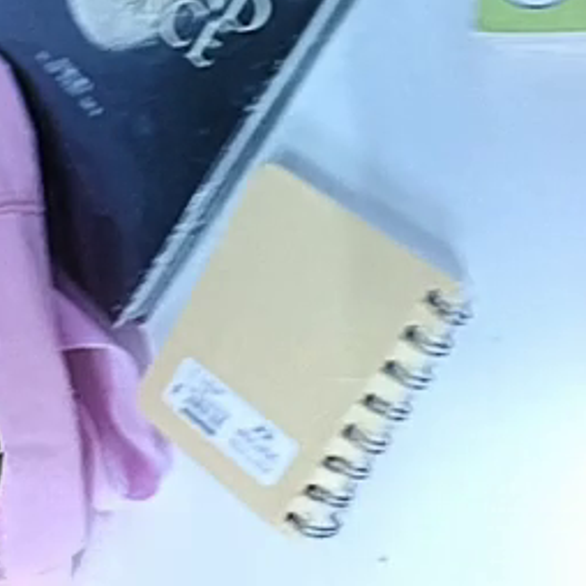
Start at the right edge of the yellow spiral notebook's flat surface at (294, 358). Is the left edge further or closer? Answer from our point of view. Further.
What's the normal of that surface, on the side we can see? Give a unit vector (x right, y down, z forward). (-0.47, 0.03, -0.88)
